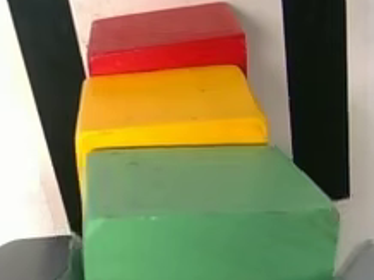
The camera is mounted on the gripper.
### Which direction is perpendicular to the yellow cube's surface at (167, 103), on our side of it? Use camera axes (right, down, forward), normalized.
(-0.03, -0.92, -0.38)

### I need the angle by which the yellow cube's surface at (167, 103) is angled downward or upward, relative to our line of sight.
71 degrees up

